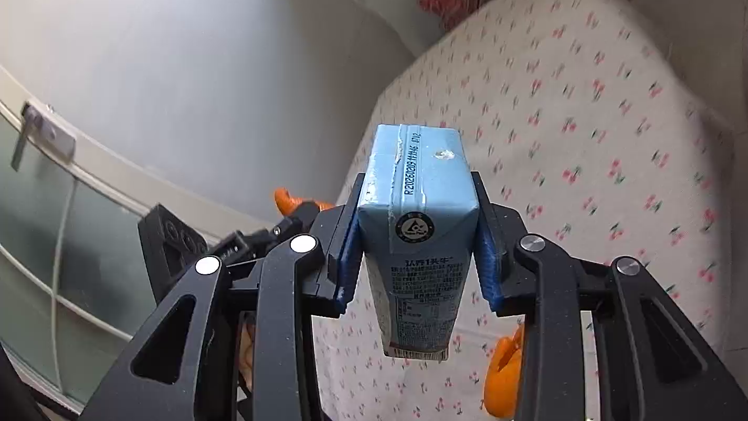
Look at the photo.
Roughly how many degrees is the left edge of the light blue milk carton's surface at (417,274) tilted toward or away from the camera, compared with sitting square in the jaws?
toward the camera by 2°
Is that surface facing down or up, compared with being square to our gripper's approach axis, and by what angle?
down by 6°
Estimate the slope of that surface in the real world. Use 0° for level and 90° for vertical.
74°
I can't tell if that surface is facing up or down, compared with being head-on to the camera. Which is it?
down
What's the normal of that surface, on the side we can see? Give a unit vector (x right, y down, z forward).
x=-0.09, y=0.63, z=-0.77
